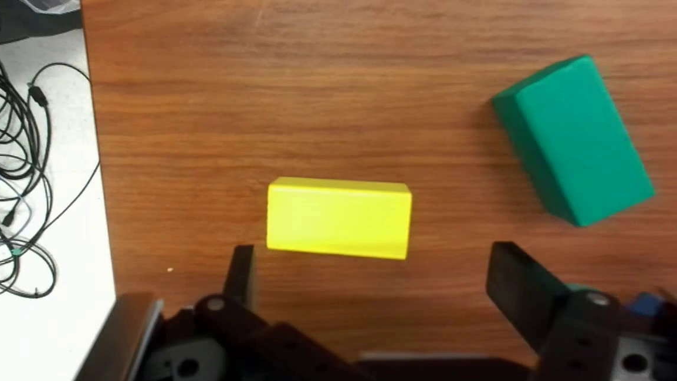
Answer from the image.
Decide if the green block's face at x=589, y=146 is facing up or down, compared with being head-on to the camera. Down
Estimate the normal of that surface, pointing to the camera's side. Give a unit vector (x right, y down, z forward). [-0.14, 0.21, -0.97]
